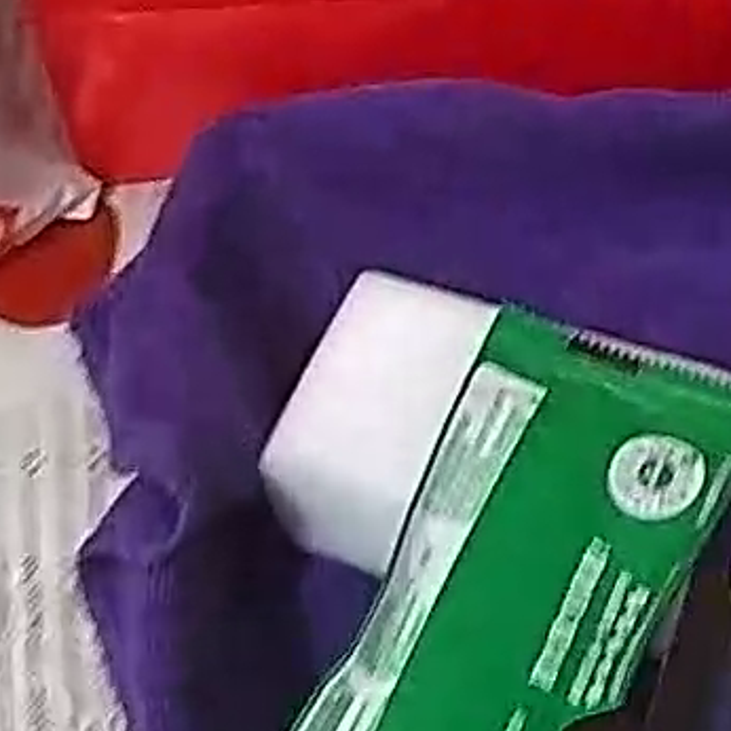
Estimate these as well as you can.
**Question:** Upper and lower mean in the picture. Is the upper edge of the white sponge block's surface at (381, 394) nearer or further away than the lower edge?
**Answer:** Further away

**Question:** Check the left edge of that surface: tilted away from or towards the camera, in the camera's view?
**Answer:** Away

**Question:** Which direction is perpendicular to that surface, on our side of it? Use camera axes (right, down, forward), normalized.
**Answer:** [-0.19, -0.61, -0.77]

